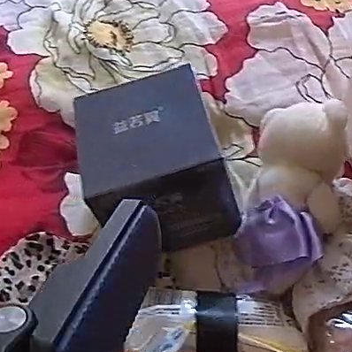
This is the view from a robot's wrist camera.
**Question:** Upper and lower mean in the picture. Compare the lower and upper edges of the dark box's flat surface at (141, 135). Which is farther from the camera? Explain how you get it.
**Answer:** Normal (right, down, forward): [-0.23, -0.56, -0.80]
Result: Upper.

